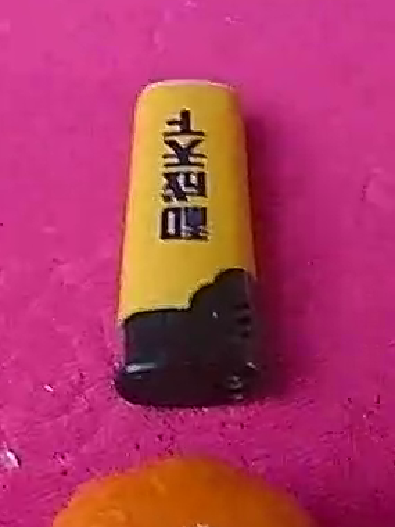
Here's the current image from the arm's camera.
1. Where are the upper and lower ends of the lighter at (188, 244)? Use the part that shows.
(183, 80) and (194, 407)
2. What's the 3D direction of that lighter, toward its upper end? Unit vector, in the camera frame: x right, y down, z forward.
x=-0.03, y=-0.74, z=0.67
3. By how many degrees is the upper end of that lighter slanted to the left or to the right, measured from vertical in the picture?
Left by 2 degrees.
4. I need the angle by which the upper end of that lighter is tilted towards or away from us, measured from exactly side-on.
Away by 46 degrees.
